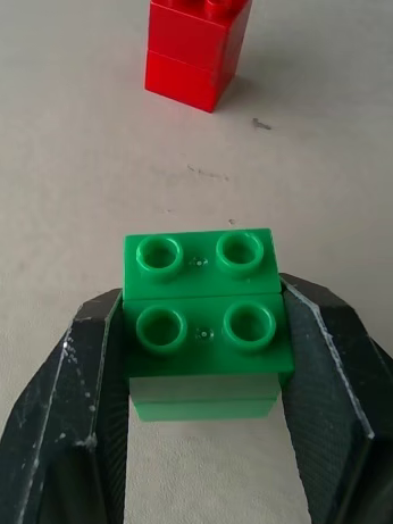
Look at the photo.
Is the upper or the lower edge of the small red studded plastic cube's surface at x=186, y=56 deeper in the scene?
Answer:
the lower edge
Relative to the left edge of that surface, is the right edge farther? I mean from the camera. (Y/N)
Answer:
N
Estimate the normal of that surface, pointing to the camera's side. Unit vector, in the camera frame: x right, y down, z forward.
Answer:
[-0.34, 0.75, -0.57]
